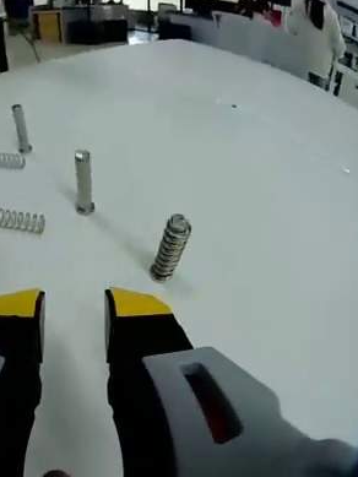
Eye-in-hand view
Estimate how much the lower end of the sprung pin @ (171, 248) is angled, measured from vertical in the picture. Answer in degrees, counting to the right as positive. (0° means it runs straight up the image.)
-22

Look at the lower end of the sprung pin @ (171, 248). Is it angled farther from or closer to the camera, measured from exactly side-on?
Farther.

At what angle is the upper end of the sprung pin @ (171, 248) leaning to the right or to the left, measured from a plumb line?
0°.

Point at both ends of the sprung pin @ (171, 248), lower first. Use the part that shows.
(157, 280) and (184, 215)

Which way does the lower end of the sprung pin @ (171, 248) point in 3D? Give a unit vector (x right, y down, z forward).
[-0.26, 0.64, 0.72]

